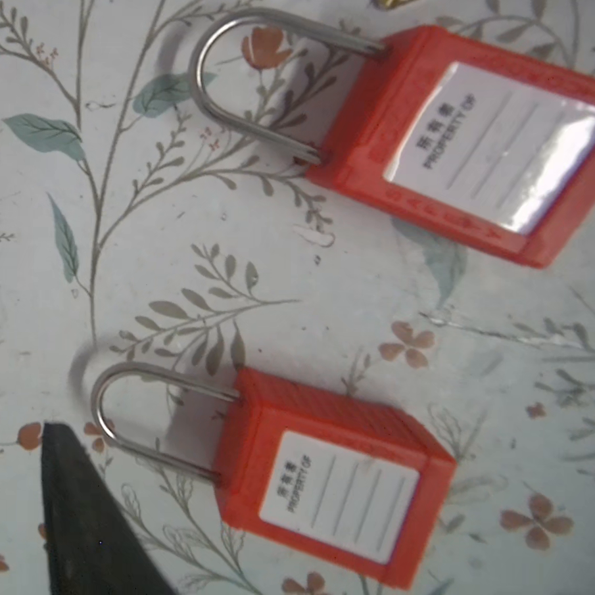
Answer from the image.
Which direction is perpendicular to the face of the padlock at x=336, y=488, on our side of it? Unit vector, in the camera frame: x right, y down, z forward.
x=0.28, y=0.33, z=-0.90
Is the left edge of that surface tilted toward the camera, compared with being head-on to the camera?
yes
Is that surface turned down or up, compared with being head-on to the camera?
down
